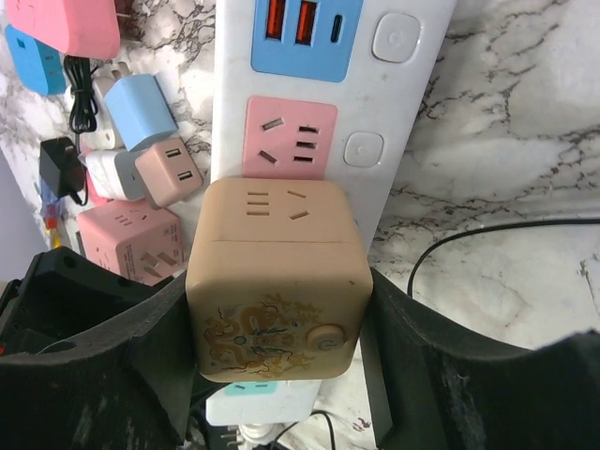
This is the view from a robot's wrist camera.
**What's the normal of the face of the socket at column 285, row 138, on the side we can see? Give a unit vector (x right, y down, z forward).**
[0.07, 0.60, -0.80]

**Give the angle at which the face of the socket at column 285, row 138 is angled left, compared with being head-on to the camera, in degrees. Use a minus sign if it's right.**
-2

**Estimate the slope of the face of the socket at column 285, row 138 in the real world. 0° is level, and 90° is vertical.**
41°

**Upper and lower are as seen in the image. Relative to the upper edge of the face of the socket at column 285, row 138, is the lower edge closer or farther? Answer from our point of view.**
farther

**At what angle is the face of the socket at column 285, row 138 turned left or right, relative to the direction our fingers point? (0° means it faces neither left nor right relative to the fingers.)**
right by 4°

